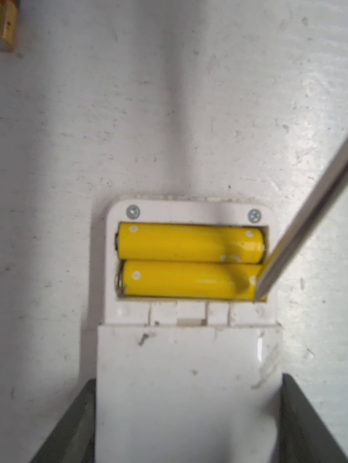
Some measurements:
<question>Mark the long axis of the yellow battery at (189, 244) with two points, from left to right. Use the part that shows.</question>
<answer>(117, 241) and (264, 247)</answer>
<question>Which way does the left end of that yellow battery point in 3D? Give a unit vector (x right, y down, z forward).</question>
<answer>x=-1.00, y=-0.03, z=0.00</answer>
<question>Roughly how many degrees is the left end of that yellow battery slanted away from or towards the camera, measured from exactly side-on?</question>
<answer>Towards the camera by 3°</answer>
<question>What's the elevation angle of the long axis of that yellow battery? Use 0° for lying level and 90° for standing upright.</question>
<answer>3°</answer>
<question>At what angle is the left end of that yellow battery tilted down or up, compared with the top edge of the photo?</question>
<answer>Up by 2°</answer>
